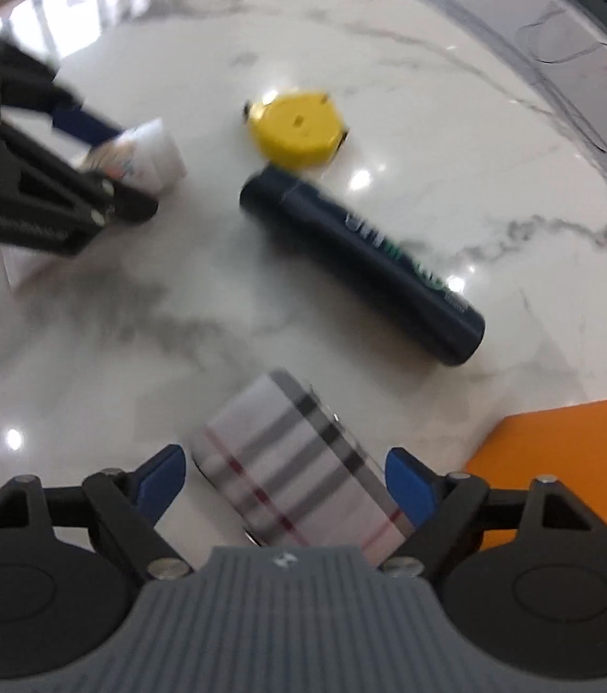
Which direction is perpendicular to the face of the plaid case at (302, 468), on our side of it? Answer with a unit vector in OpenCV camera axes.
x=0.14, y=-0.24, z=-0.96
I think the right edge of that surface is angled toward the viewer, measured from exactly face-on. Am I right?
No.
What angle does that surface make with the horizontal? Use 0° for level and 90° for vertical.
3 degrees.
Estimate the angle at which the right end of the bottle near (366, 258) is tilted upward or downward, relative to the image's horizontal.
38 degrees downward.
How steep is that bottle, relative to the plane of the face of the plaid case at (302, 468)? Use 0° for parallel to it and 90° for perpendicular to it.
4 degrees.
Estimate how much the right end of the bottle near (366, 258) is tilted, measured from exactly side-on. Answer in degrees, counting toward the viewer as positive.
-2
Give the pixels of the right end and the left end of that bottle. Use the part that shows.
(476, 349) and (250, 176)
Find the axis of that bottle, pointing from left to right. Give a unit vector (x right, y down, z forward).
x=0.80, y=0.60, z=0.04
